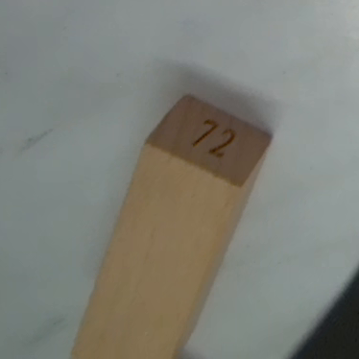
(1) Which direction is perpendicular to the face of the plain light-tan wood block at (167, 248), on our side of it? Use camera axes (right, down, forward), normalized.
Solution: [-0.49, 0.66, -0.57]
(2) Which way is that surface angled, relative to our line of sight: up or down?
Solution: down
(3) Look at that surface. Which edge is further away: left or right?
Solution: left
